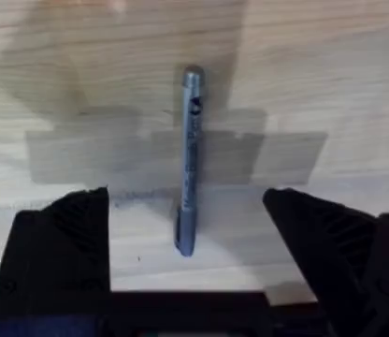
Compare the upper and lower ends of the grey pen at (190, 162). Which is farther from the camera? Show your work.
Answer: Ends: upper (195, 66); lower (184, 256)
Axis, lower to upper (right, down, forward): [0.05, -0.81, -0.58]
Result: Lower
